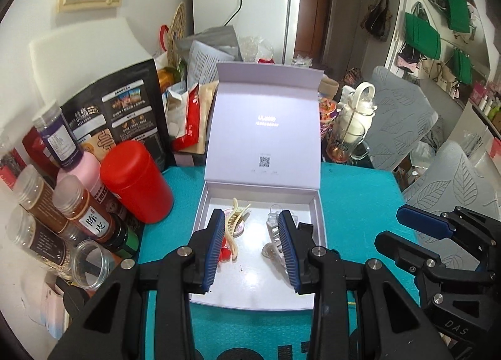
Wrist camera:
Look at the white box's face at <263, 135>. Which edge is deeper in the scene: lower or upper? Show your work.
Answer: Normal (right, down, forward): x=-0.01, y=-0.11, z=-0.99
Result: The upper edge
